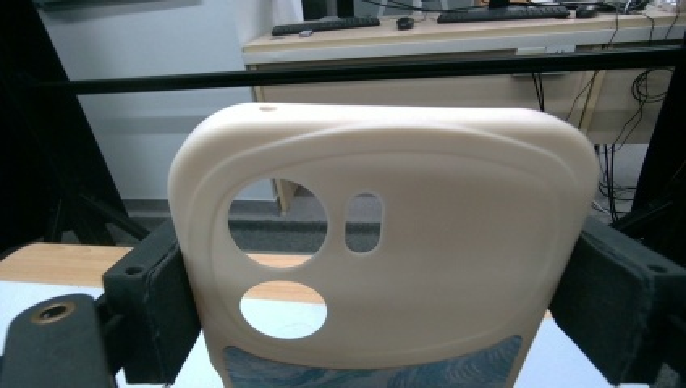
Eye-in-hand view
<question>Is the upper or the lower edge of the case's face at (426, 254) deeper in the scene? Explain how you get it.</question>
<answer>Normal (right, down, forward): x=0.00, y=0.37, z=-0.93
Result: lower</answer>
